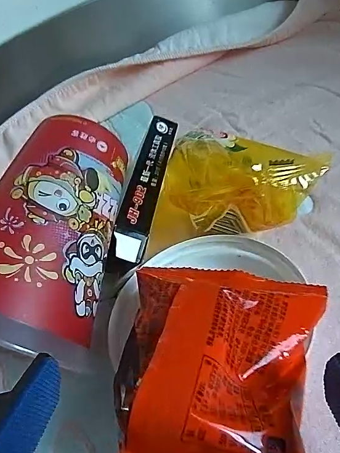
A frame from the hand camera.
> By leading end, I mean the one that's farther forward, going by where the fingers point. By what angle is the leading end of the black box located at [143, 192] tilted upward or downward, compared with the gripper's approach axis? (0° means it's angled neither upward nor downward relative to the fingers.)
39 deg up
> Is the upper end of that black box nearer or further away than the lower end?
Further away
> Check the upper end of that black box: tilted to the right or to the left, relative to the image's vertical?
Right
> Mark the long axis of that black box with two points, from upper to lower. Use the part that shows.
[164, 118] and [123, 266]
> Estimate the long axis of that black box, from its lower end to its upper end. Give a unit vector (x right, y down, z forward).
x=0.14, y=-0.76, z=0.64
